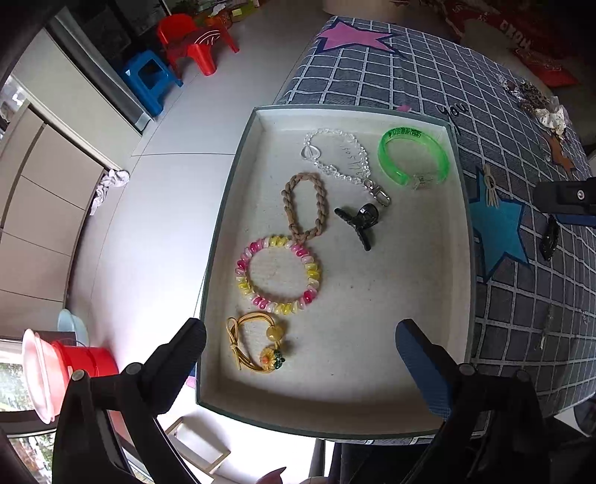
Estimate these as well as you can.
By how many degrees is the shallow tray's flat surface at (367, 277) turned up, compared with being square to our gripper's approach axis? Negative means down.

29

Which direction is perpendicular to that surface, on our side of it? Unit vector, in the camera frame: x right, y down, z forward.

x=-0.12, y=-0.28, z=-0.95

